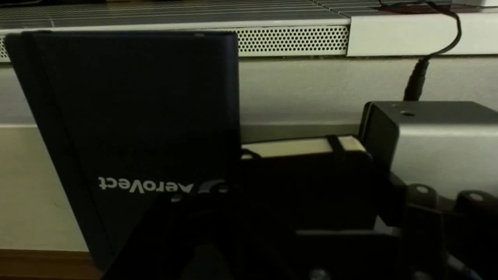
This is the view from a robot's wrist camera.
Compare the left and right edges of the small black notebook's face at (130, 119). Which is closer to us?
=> Right
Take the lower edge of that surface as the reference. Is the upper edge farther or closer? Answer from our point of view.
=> Closer
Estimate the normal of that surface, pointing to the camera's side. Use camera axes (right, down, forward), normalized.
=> x=-0.10, y=0.46, z=-0.88
